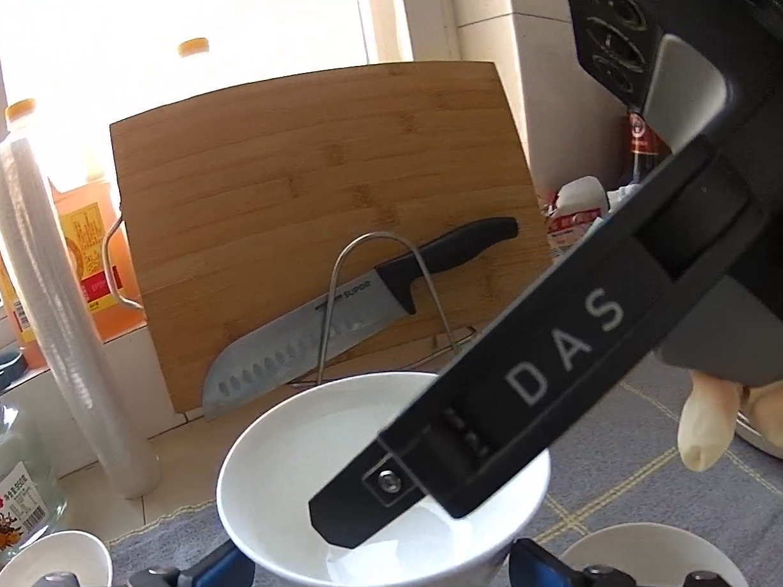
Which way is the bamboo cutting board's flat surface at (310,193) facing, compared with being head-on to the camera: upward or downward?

Up

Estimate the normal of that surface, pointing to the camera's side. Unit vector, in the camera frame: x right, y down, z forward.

[0.29, -0.08, -0.95]

